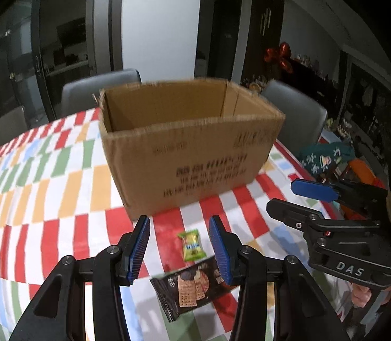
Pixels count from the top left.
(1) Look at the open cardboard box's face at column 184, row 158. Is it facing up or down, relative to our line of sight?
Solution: Down.
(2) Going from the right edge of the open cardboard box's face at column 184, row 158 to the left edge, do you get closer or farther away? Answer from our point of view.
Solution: Closer.
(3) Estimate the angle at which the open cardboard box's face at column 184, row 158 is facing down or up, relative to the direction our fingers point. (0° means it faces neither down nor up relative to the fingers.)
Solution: 36° down.
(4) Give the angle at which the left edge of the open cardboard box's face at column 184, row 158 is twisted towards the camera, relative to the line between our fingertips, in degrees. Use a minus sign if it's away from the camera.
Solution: 21
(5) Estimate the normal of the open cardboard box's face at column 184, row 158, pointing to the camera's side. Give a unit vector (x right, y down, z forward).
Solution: x=0.42, y=0.70, z=-0.58
